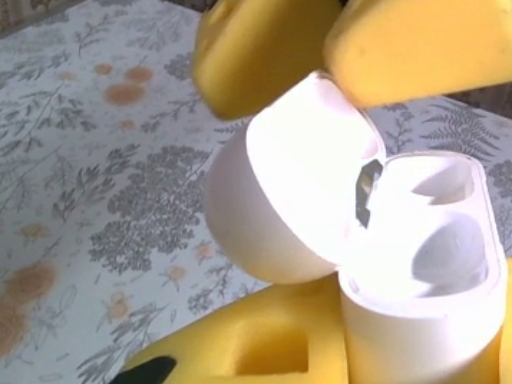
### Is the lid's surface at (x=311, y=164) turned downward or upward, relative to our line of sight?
Upward

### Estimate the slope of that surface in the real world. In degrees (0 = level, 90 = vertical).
40°

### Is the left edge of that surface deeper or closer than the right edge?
Closer

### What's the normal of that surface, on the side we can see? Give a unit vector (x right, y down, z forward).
x=0.68, y=-0.54, z=-0.49

